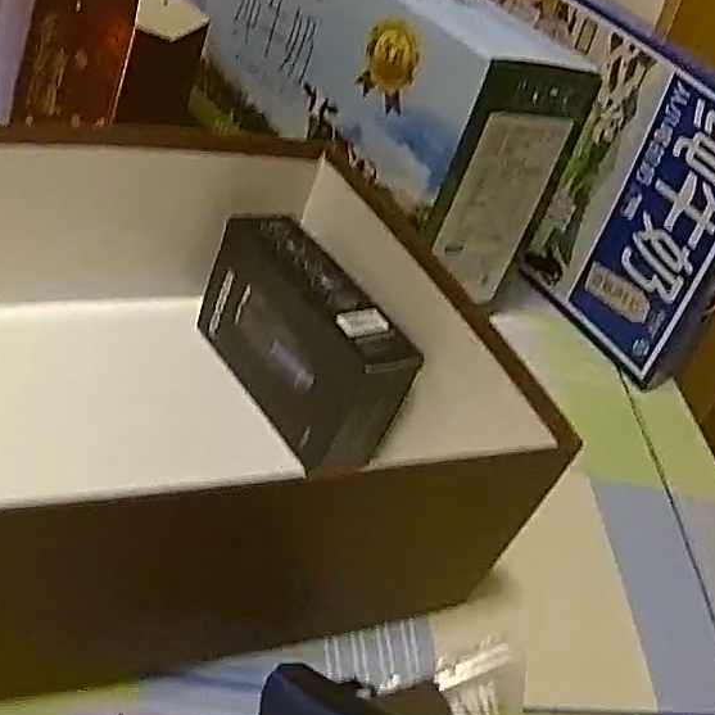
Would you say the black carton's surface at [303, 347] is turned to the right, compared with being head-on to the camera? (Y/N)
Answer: N
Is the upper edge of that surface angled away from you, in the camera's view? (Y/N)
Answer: N
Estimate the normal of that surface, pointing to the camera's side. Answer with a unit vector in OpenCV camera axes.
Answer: [-0.69, 0.15, -0.71]
